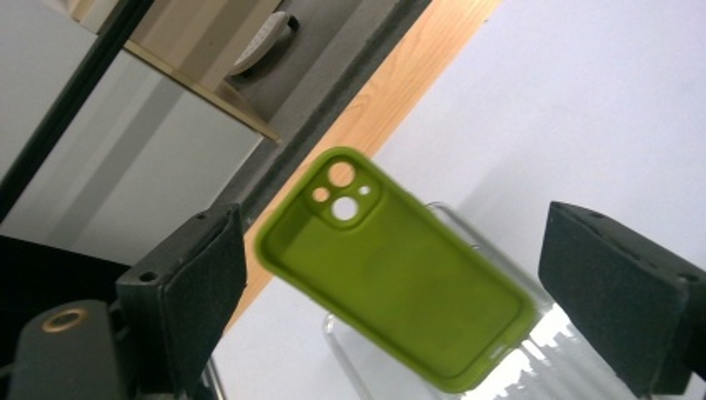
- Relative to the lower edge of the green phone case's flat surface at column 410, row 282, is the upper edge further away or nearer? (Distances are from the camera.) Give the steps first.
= Normal (right, down, forward): (0.06, 0.25, -0.97)
Result: Nearer.
